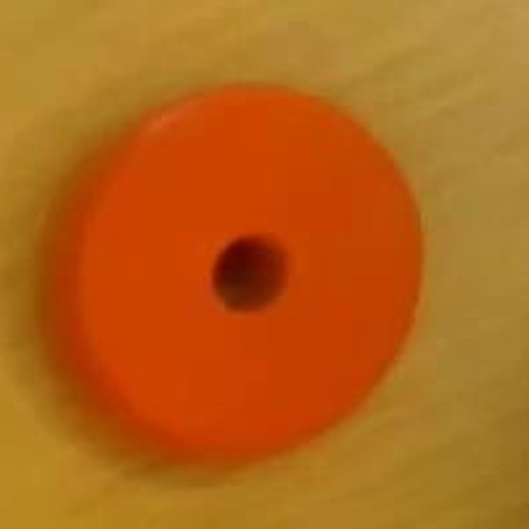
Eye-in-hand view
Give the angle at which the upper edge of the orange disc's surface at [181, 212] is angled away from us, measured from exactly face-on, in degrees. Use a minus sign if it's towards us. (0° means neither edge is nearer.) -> 3
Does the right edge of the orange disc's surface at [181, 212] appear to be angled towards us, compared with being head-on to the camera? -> no
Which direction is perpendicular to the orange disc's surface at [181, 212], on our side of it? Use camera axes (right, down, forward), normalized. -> (0.35, -0.03, -0.94)
